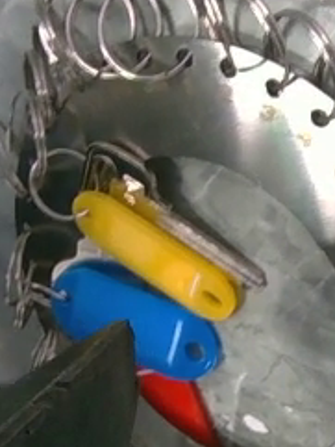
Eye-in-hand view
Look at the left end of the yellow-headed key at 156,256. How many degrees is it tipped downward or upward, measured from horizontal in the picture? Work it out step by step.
Ends: left 75,198; right 234,311
Result: up by 35 deg

